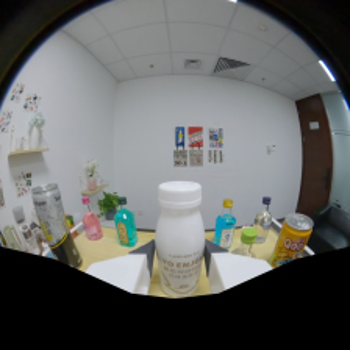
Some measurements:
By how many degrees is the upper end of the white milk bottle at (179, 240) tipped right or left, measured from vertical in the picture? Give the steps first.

Ends: upper (180, 182); lower (178, 296)
Result: right by 1°

